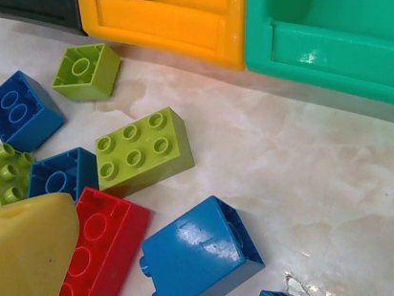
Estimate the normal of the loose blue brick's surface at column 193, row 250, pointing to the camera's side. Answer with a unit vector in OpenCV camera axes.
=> [-0.40, -0.34, -0.85]
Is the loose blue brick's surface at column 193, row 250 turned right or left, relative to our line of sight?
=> Left
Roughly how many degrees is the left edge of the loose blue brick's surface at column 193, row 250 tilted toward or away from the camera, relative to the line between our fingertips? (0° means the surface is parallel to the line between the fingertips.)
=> Away by 15 degrees
